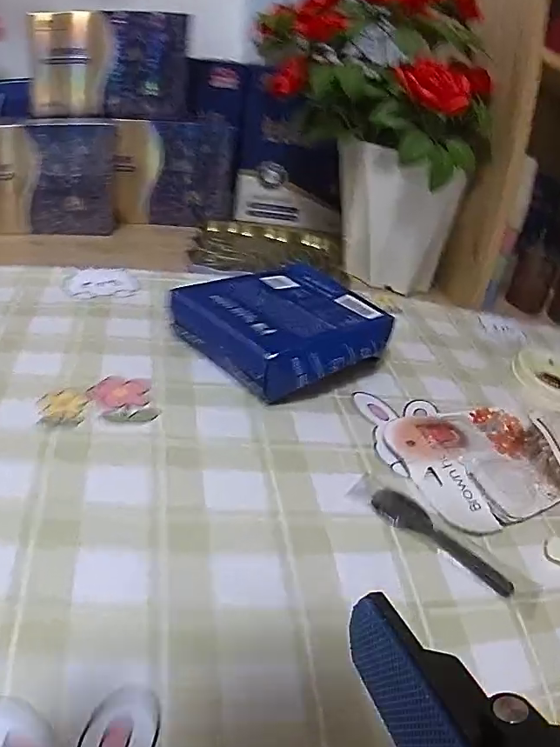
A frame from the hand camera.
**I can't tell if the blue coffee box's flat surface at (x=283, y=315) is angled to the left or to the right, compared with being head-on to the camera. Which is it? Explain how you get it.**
Normal (right, down, forward): x=0.21, y=-0.84, z=-0.51
Result: To the right

